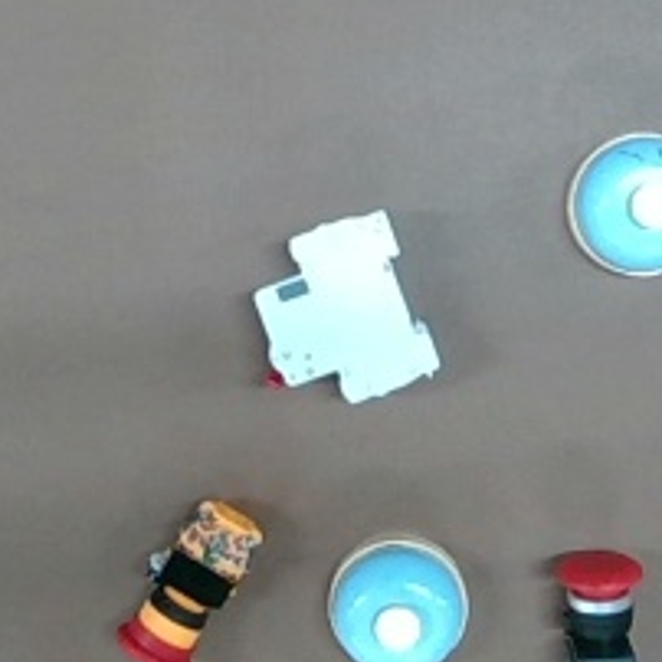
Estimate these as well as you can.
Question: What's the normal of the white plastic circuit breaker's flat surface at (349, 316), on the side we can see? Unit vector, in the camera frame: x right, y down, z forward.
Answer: x=-0.07, y=0.10, z=-0.99

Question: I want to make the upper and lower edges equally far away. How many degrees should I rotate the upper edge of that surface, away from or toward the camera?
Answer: Turn it 5° away from the camera.

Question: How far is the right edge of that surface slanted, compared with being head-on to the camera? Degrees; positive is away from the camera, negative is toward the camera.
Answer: -3

